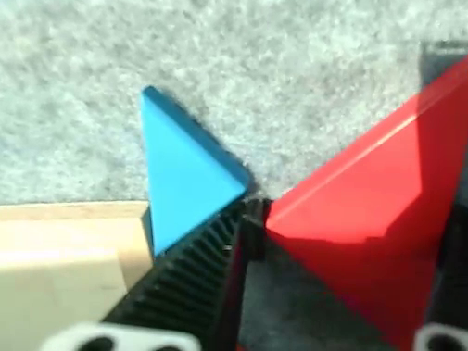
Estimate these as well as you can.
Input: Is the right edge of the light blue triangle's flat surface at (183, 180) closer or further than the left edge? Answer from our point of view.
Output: Closer.
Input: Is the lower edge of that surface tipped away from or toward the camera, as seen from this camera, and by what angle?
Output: Away by 31 deg.
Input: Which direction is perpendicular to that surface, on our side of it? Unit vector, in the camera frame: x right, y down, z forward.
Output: (-0.19, 0.48, -0.85)
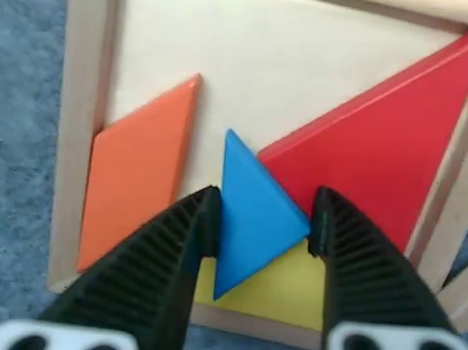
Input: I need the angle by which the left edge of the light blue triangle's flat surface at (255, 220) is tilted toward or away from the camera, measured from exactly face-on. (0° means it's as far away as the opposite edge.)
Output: Away by 14 deg.
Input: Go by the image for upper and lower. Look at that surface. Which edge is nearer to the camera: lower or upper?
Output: Upper.
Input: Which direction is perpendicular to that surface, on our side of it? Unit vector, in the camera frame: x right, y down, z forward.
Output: (-0.28, 0.11, -0.95)
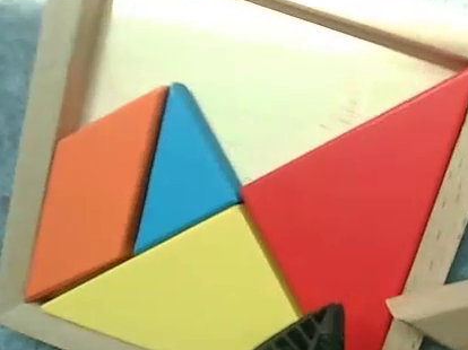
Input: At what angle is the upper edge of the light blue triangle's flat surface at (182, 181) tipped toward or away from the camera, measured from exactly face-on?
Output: Toward by 2 deg.
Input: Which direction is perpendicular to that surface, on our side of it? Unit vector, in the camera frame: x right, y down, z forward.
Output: (-0.39, 0.01, -0.92)
